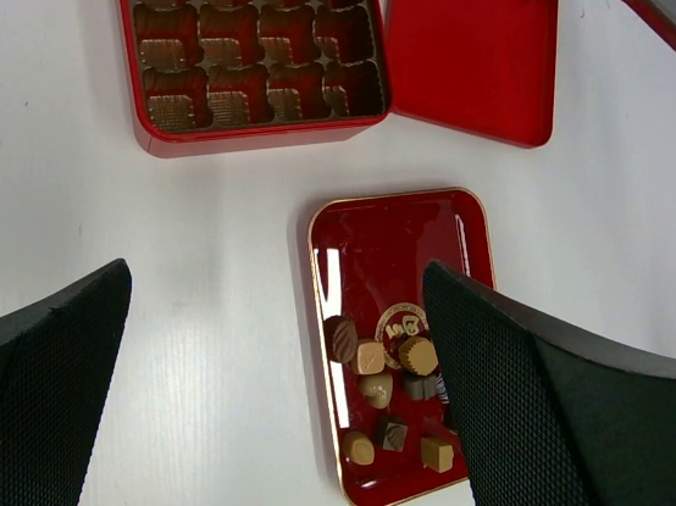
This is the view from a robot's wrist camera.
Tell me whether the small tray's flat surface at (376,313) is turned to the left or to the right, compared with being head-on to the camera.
right
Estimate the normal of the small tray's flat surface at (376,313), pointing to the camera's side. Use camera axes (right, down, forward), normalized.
[0.42, -0.02, -0.91]
